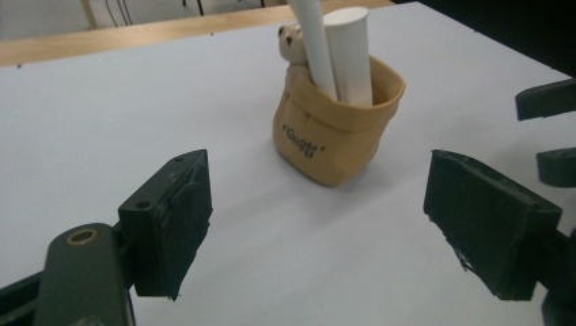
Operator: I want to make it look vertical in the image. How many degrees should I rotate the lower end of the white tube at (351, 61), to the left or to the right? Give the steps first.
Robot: Ends: lower (359, 108); upper (342, 9)
Result: turn it left by 9°
